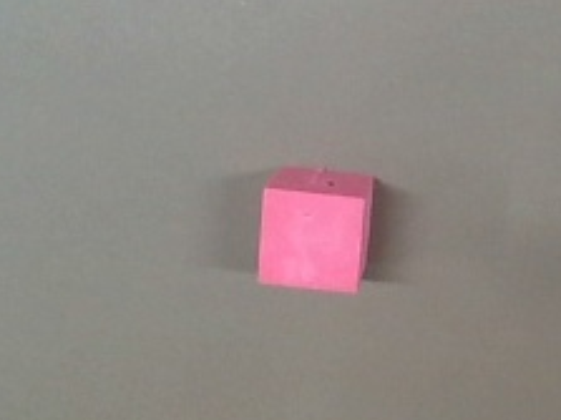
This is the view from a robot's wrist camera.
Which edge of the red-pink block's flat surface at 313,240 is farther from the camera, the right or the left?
left
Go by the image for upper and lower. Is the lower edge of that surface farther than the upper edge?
yes
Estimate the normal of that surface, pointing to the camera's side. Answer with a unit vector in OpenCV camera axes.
[-0.20, 0.26, -0.95]
